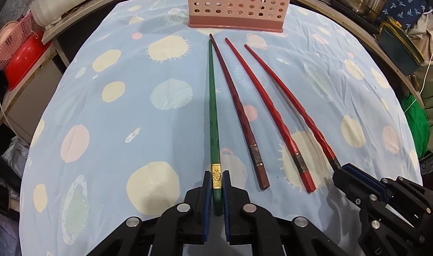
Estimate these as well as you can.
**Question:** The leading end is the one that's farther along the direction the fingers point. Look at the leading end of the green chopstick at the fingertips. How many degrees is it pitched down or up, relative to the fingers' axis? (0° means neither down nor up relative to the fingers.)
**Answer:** up by 41 degrees

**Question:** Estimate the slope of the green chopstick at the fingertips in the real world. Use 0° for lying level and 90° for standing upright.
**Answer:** 4 degrees

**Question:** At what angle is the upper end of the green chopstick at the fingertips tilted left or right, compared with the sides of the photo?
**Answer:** left by 3 degrees

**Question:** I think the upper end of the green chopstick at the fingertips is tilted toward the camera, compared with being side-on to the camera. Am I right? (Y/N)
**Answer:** N

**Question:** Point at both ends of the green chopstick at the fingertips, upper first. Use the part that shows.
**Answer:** 209,39 and 218,216

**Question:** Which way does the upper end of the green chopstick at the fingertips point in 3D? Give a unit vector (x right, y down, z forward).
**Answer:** [-0.05, -0.82, 0.57]

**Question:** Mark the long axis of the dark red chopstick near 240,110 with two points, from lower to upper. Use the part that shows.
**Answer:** 265,189 and 210,34

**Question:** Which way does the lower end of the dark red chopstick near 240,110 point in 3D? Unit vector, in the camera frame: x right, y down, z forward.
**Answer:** [0.21, 0.85, -0.49]

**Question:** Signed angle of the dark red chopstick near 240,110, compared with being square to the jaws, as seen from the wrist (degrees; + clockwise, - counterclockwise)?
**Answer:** -17

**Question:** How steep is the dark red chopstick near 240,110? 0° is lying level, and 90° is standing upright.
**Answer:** 0 degrees

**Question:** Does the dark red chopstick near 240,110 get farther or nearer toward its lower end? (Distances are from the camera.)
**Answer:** nearer

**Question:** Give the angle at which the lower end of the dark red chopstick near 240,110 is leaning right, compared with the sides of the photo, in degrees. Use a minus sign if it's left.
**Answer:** 20

